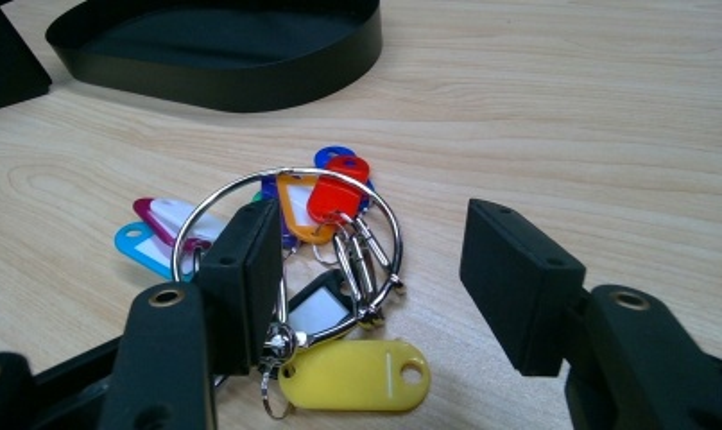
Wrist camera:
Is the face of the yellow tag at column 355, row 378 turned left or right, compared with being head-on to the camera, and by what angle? 1° left
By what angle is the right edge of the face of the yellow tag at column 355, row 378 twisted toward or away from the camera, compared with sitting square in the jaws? 3° toward
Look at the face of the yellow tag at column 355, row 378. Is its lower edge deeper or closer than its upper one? closer
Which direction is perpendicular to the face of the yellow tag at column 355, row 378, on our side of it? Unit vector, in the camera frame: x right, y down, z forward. (-0.01, -0.53, -0.85)
